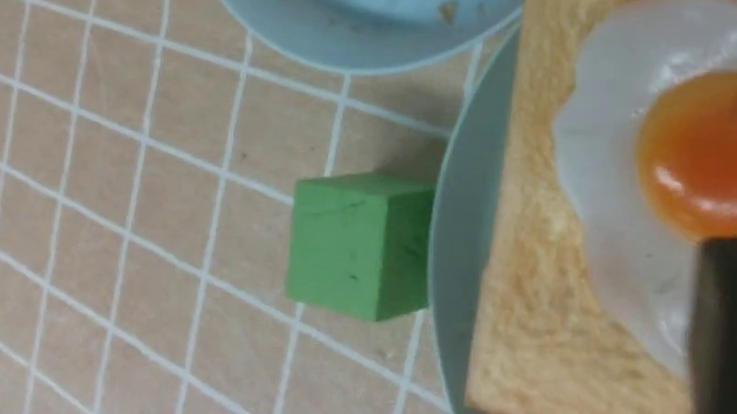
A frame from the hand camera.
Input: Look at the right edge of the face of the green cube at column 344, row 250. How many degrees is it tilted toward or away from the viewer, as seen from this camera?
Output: 42 degrees toward the viewer
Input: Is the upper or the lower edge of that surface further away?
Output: the lower edge
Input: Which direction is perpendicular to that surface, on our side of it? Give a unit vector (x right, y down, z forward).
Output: [-0.65, 0.11, -0.76]
